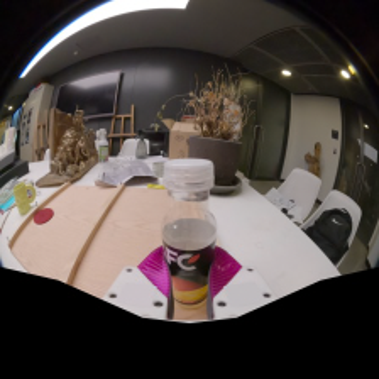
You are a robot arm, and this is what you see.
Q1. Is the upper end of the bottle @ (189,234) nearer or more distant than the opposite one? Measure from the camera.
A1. Nearer

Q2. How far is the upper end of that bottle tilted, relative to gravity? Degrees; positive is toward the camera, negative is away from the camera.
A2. -10

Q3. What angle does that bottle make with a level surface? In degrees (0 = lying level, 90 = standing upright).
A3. 77°

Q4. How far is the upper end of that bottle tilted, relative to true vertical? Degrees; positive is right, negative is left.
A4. -8

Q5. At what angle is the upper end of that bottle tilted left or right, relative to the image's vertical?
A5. Left by 1°

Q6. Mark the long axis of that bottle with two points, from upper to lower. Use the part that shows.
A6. (188,159) and (190,307)

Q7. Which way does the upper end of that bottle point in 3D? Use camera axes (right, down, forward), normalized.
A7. x=-0.01, y=-0.98, z=-0.19

